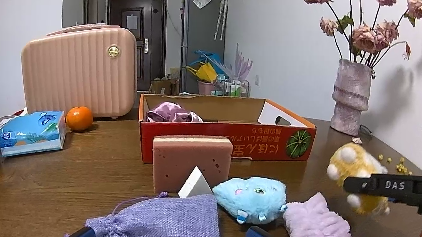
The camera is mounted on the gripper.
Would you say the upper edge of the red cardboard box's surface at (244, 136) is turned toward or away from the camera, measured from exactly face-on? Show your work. Normal (right, down, forward): (0.25, 0.35, -0.90)
Result: Toward
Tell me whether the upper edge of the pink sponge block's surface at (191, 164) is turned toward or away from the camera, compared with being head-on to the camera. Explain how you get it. Normal (right, down, forward): (0.23, 0.26, -0.94)
Result: Toward
